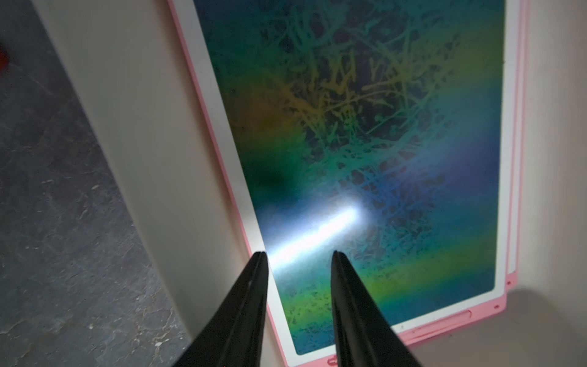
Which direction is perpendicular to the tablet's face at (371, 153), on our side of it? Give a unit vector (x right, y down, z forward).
x=0.08, y=0.24, z=-0.97
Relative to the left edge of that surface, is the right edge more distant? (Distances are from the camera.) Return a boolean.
true
